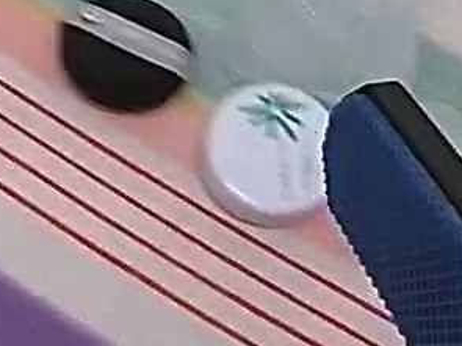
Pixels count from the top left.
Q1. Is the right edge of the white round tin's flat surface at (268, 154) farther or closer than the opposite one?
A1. farther

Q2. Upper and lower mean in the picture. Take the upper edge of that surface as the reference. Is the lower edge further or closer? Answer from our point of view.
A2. closer

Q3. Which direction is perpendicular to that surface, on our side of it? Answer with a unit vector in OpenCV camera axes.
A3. [0.26, -0.38, -0.89]

